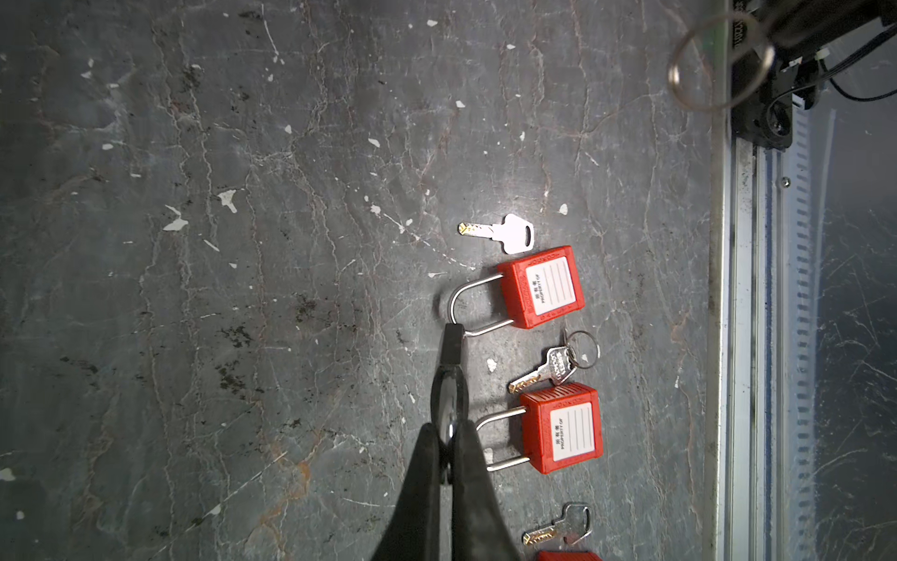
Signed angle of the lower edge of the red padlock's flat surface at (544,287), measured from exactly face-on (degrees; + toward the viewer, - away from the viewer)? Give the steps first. Normal (right, down, forward): (0.32, -0.03, -0.95)
Result: 1
